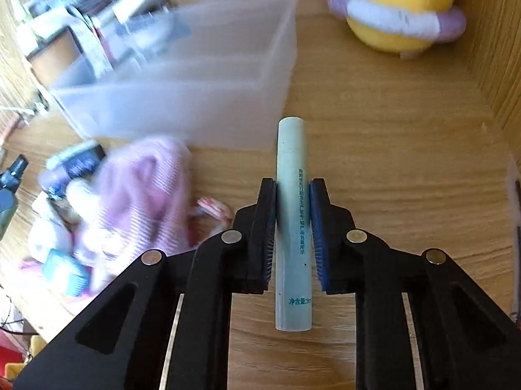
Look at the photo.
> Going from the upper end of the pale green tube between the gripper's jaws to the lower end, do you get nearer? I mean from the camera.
yep
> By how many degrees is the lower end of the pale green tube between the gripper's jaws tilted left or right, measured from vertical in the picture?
right by 1°
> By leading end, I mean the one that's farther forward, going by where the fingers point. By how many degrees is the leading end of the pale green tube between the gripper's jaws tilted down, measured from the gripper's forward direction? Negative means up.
-42
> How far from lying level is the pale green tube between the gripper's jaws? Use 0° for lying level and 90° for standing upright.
12°
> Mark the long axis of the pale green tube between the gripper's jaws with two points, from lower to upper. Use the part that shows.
[293, 331] and [291, 117]
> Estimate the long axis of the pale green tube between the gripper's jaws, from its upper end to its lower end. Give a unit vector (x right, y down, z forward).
(-0.04, 0.96, -0.29)
